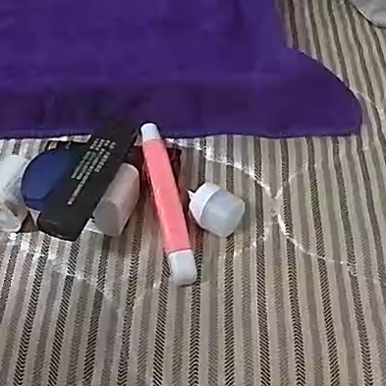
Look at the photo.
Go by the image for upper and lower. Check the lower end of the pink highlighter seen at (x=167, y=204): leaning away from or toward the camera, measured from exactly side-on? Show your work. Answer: Ends: lower (x=188, y=285); upper (x=147, y=123)
Axis, upper to lower (right, down, forward): [0.24, 0.88, -0.42]
Result: Toward the camera
